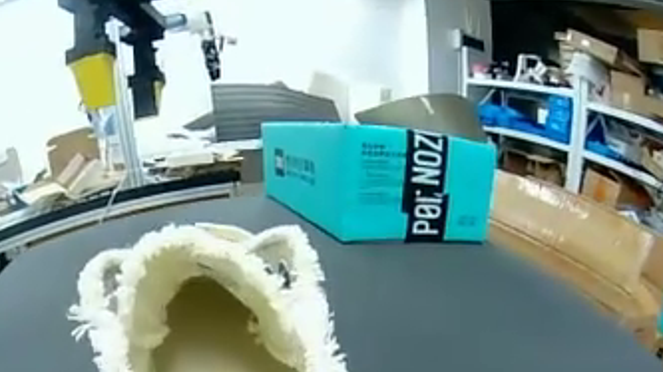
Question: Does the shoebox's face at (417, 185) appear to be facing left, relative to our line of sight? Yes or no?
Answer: No

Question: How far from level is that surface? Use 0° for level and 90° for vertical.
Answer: 90°

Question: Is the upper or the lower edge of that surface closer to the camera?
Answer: Upper

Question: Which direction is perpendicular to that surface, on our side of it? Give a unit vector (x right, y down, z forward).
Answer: x=0.40, y=0.16, z=-0.90

